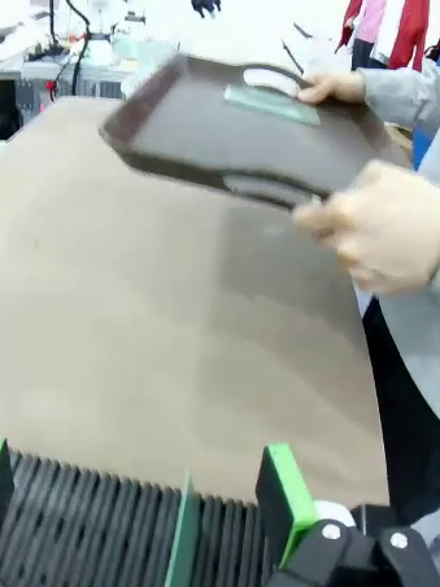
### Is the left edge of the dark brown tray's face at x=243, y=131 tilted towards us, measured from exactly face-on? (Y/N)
Y

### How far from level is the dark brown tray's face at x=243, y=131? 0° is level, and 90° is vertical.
6°

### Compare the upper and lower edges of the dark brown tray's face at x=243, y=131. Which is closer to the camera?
The lower edge

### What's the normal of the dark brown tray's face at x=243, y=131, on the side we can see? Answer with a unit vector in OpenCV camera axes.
x=0.23, y=-0.71, z=-0.67

